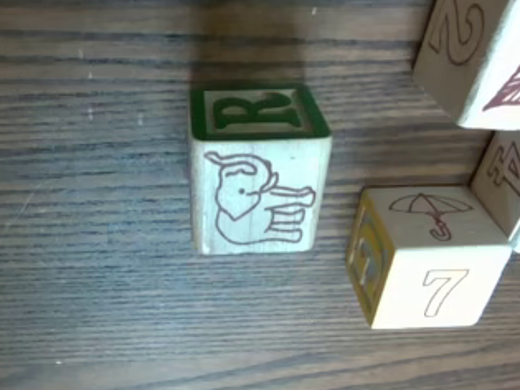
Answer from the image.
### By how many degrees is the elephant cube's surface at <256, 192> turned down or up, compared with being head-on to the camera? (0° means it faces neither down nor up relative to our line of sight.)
Down by 32°

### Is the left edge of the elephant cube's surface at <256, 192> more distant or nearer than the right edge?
Nearer

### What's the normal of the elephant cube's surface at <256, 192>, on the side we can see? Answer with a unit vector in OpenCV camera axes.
[0.13, 0.52, -0.84]

